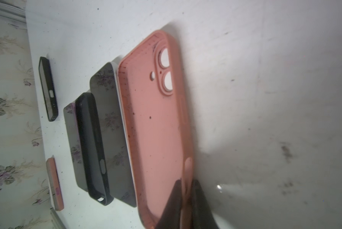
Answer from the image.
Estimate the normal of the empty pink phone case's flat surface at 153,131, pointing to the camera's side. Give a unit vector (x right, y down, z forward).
(-0.67, 0.10, -0.74)
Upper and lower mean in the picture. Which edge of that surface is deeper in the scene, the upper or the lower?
the lower edge
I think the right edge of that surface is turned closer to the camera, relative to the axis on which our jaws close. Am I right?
yep
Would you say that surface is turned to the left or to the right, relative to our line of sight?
to the left
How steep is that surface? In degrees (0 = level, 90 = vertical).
0°
